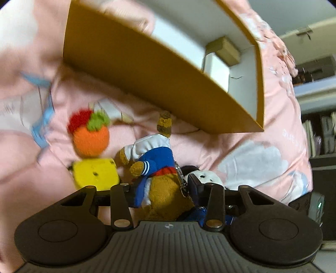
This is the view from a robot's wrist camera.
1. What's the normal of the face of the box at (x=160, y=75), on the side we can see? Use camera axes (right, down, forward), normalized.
[-0.22, 0.94, -0.25]
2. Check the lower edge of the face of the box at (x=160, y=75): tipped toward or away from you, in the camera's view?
away
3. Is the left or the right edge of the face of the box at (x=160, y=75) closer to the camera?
right
